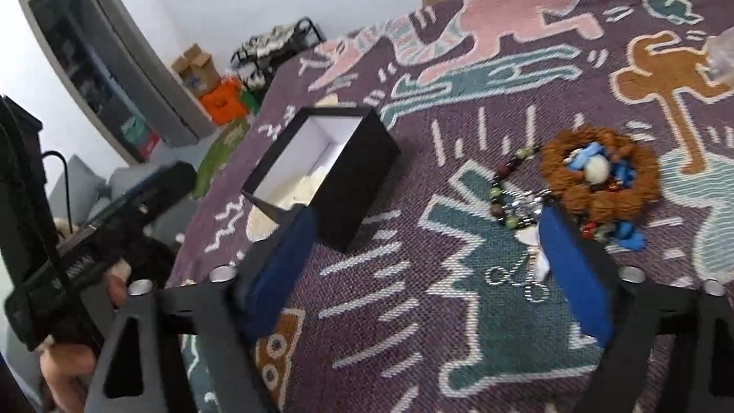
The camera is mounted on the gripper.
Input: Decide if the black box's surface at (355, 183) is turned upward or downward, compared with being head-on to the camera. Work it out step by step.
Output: Normal (right, down, forward): [0.75, 0.20, -0.63]
Result: Down
